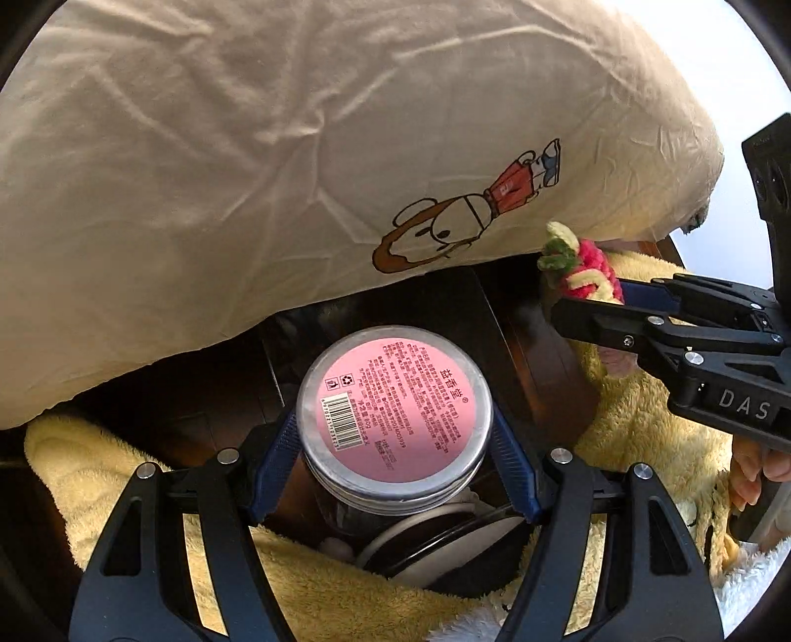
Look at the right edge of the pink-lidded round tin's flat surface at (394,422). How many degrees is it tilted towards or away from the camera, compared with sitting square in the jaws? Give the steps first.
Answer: Normal (right, down, forward): x=0.02, y=-0.63, z=-0.78
Line between the fingertips: x=1.00, y=0.01, z=0.01
Result: away from the camera by 1°
